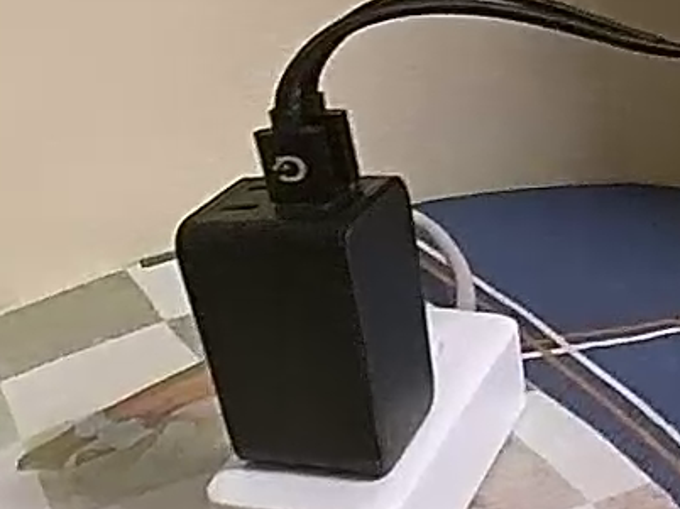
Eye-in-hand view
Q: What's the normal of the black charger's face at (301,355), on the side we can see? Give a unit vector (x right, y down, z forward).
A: [-0.28, 0.39, -0.88]
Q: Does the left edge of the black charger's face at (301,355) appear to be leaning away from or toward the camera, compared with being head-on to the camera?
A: Away from the camera.
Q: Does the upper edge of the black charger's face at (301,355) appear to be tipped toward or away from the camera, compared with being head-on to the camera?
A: Toward the camera.
